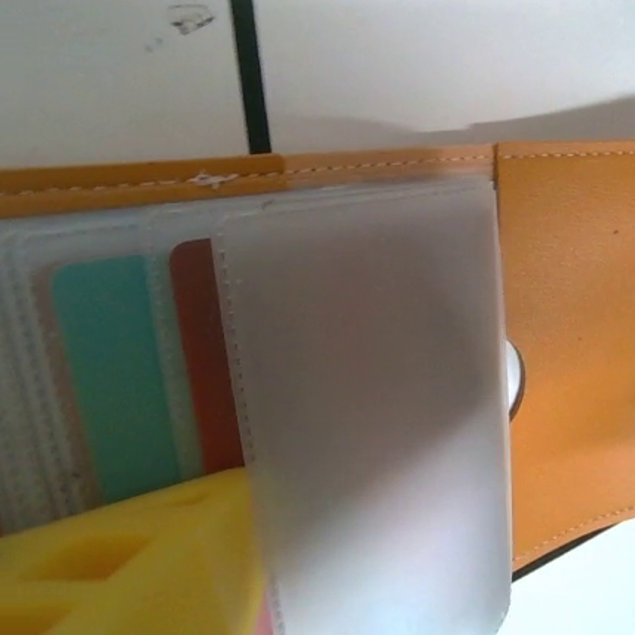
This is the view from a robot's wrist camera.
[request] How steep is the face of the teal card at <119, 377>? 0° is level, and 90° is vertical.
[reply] 4 degrees
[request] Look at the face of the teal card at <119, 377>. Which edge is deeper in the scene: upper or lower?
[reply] Lower
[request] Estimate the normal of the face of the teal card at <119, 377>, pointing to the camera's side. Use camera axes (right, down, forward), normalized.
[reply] (0.27, 0.20, -0.94)
